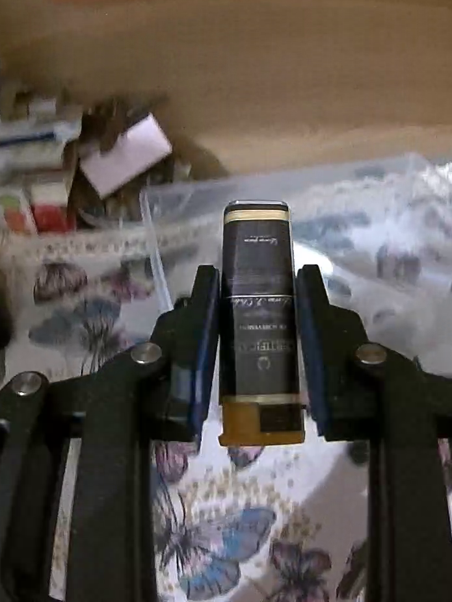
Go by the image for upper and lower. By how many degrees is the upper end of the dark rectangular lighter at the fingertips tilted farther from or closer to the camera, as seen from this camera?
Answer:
19 deg farther.
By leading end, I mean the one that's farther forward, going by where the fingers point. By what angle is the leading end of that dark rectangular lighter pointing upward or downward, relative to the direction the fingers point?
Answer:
37 deg up.
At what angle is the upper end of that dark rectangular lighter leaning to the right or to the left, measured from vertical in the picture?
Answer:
2 deg left.
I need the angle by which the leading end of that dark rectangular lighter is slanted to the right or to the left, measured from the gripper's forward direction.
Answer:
2 deg left.
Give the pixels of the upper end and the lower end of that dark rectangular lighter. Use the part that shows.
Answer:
254,200 and 262,446
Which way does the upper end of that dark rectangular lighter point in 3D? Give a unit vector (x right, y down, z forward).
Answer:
(0.01, -0.94, 0.35)
